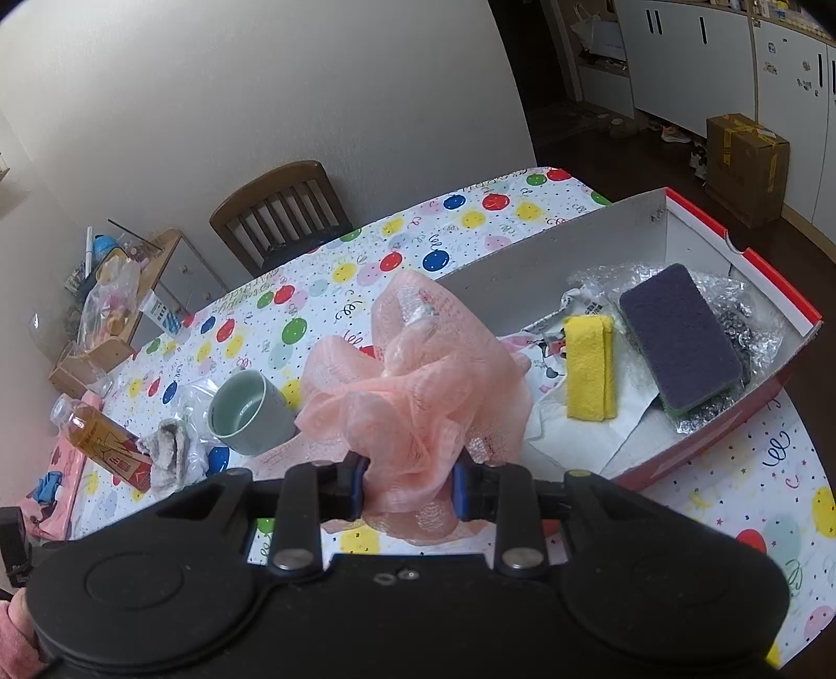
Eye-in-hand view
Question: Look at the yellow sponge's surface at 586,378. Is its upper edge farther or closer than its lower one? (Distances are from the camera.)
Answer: Closer

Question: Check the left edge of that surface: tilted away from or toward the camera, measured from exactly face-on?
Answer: Away

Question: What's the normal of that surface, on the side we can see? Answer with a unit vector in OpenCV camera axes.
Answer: (-0.55, 0.27, -0.79)

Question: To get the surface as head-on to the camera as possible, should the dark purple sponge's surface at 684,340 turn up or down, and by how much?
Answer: Turn it down by 16°

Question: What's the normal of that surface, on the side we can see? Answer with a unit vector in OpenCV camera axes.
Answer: (-0.57, -0.28, -0.77)

